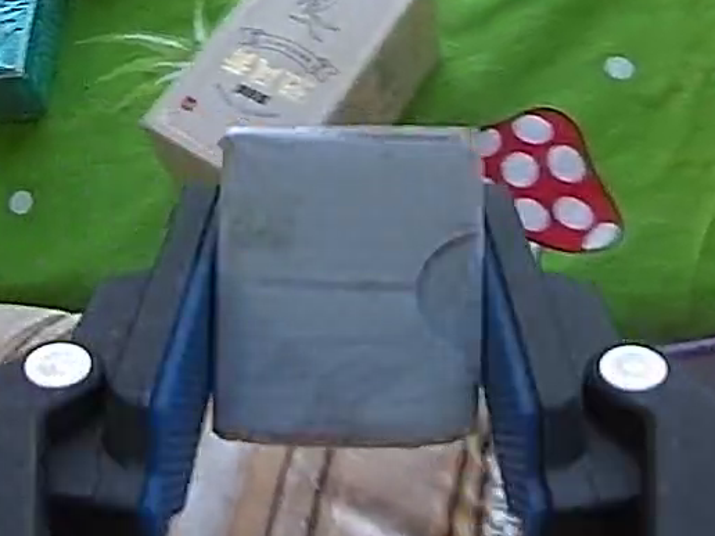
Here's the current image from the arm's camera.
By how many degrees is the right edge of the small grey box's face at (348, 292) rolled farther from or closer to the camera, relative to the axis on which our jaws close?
Closer by 2 degrees

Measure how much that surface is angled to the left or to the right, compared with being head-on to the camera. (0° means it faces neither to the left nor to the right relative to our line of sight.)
Left by 2 degrees

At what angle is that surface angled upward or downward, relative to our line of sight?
0 degrees

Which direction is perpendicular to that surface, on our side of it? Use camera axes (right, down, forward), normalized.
x=-0.03, y=-0.02, z=-1.00

